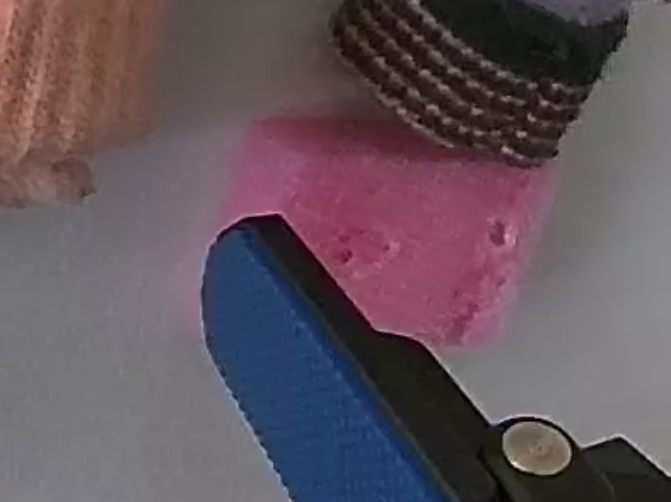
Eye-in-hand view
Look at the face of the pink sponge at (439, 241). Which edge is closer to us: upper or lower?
upper

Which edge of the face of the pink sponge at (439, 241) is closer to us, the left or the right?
left

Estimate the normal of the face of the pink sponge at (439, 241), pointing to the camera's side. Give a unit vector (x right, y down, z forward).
[0.28, 0.41, -0.87]

